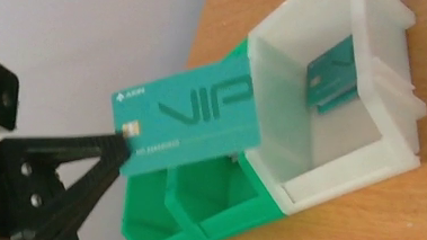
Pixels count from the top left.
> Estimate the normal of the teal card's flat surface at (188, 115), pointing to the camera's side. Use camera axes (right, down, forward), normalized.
(-0.19, -0.27, -0.94)
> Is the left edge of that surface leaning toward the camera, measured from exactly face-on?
No
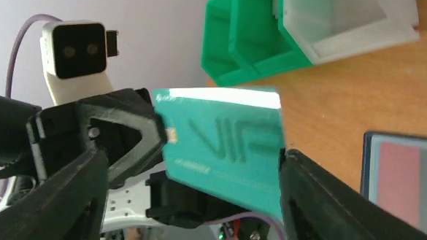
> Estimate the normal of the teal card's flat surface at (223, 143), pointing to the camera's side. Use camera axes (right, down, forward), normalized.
(-0.70, 0.27, -0.66)
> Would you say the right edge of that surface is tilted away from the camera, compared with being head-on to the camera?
No
